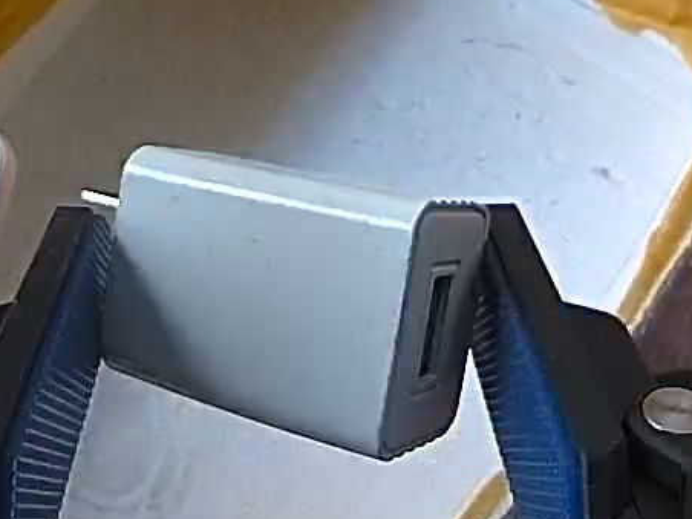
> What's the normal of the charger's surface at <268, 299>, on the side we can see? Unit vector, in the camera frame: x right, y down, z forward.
(-0.45, 0.10, -0.89)
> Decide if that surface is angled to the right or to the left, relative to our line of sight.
to the left
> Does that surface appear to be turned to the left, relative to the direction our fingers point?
yes
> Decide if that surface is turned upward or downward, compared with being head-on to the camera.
downward
